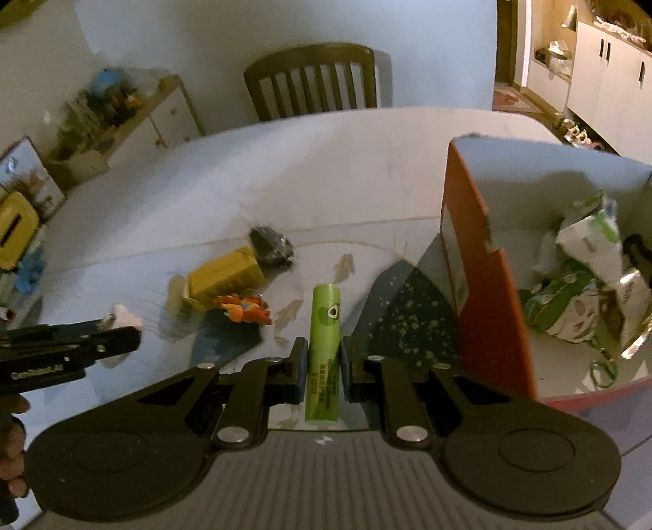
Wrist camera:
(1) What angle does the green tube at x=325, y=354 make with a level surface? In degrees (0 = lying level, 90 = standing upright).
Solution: 4 deg.
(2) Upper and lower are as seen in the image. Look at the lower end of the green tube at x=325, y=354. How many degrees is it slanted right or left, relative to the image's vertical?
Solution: 3 deg left.
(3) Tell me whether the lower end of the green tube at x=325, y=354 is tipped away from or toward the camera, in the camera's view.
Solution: Toward.
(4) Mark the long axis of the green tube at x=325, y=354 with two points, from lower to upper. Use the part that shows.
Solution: x=321, y=424 and x=329, y=283
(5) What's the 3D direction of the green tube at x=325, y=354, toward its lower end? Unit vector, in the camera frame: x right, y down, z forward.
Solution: (-0.05, 0.75, -0.66)
